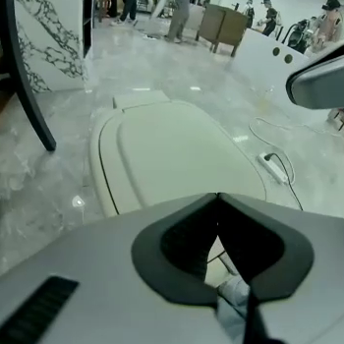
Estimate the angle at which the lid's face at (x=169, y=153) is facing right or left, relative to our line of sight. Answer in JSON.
{"direction": "right", "degrees": 7}
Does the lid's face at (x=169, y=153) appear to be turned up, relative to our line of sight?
yes
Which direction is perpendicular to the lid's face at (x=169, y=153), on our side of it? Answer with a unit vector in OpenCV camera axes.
x=0.10, y=-0.47, z=-0.88
